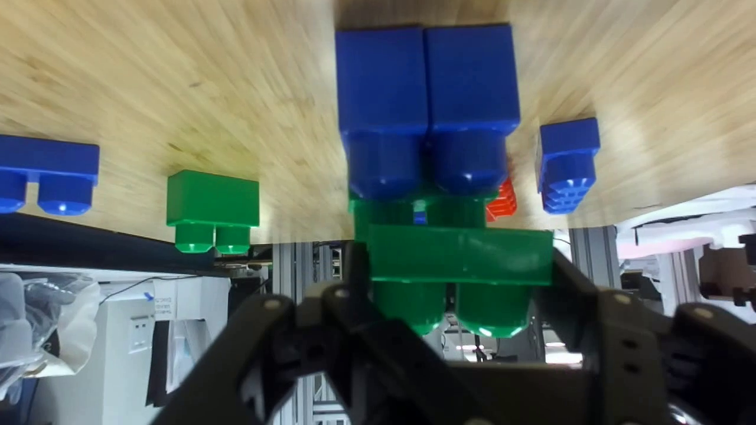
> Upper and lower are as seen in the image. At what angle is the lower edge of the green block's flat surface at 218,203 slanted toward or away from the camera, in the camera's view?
8 degrees toward
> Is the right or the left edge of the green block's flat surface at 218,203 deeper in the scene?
right
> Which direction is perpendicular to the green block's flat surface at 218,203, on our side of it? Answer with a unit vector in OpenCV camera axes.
(0.71, -0.11, -0.69)
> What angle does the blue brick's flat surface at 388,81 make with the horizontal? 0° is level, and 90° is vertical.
88 degrees
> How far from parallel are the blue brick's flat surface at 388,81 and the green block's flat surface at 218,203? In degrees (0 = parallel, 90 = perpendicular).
48 degrees
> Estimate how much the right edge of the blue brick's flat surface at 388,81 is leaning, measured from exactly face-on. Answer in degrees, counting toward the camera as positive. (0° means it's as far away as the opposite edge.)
2
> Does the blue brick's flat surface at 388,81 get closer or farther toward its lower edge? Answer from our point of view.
closer
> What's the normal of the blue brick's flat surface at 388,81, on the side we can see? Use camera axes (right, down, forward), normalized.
(-0.05, -0.13, -0.99)
